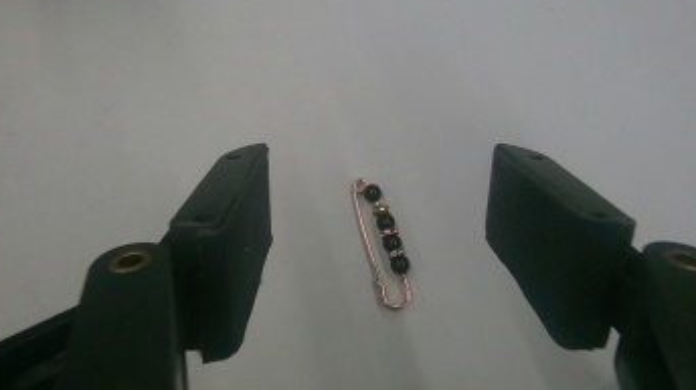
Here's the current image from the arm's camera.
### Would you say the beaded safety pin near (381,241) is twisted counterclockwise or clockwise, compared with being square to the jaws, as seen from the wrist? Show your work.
Ends: upper (362,177); lower (401,308)
Axis, lower to upper (right, down, forward): [-0.26, -0.92, 0.30]
Fingers: [-0.04, -0.41, 0.91]
Result: counterclockwise

